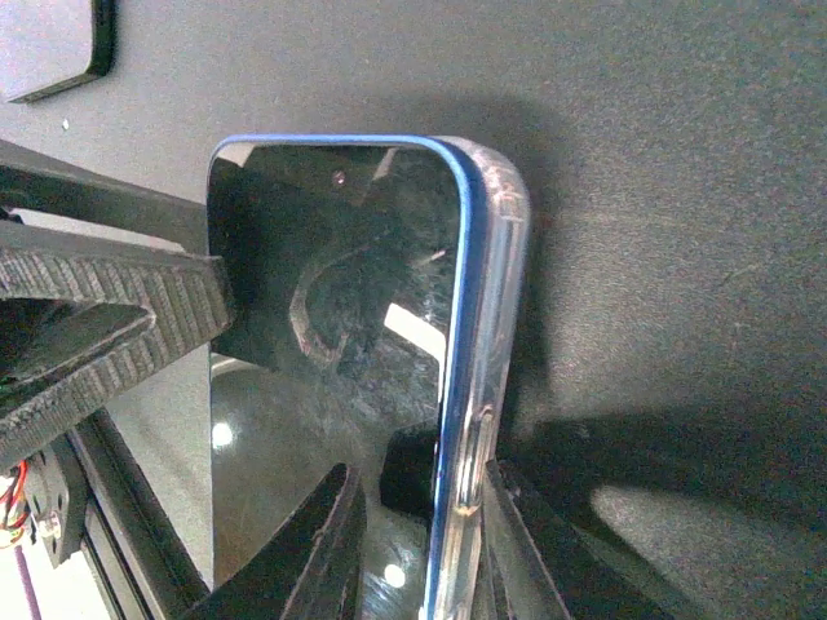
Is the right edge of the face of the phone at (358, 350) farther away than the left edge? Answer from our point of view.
No.
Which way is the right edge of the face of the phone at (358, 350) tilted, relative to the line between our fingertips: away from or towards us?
Towards us.
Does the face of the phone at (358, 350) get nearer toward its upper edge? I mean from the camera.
Yes.
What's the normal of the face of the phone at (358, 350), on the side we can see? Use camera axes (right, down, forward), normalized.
x=-0.60, y=0.13, z=-0.79
